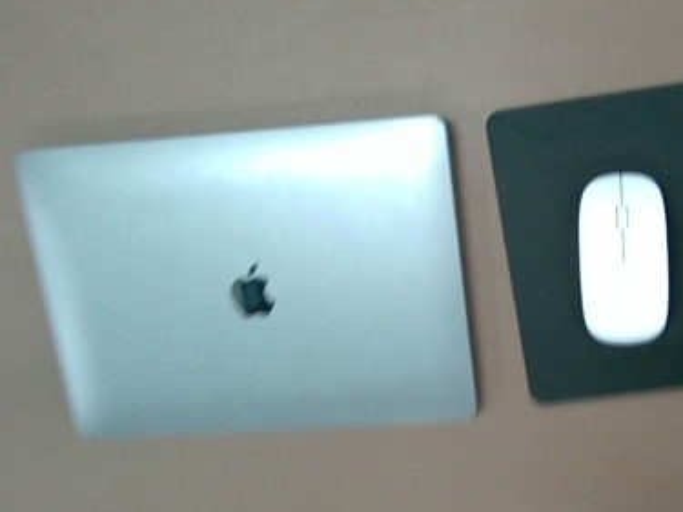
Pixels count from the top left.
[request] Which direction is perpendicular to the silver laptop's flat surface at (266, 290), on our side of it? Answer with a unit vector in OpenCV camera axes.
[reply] x=-0.38, y=0.16, z=-0.91
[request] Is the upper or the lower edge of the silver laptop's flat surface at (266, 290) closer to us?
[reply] Upper.
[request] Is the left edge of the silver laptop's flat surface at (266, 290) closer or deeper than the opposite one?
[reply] Deeper.
